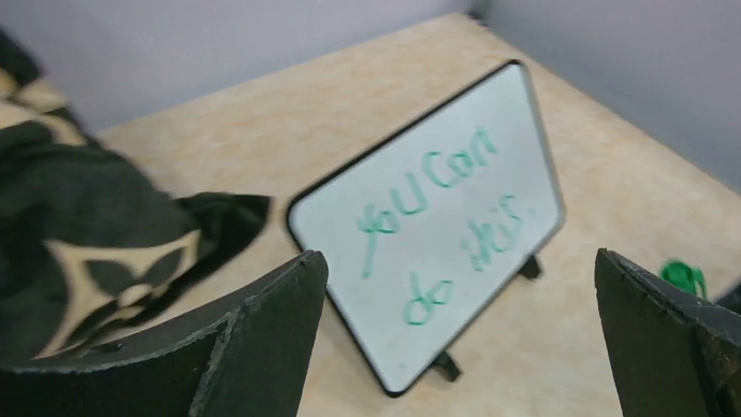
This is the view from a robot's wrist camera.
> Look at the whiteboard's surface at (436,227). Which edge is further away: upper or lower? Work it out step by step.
Normal (right, down, forward): (0.53, 0.12, -0.84)
Result: Lower
